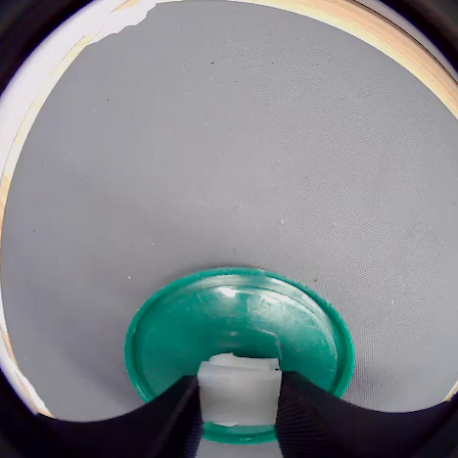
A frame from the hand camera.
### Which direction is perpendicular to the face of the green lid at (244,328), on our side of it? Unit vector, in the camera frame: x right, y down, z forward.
x=-0.11, y=0.02, z=-0.99

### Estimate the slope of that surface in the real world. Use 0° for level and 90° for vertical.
2 degrees.

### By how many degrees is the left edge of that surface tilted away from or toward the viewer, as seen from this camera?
4 degrees away.

